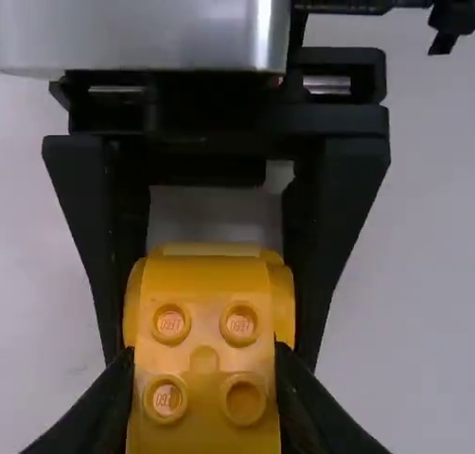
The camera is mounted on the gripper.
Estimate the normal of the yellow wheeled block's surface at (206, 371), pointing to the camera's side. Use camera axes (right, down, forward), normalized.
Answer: [0.03, -0.45, -0.89]
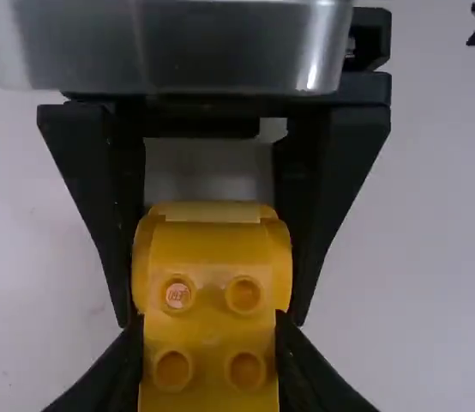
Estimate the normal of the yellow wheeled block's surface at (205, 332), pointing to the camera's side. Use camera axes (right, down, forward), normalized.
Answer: [0.07, -0.35, -0.93]
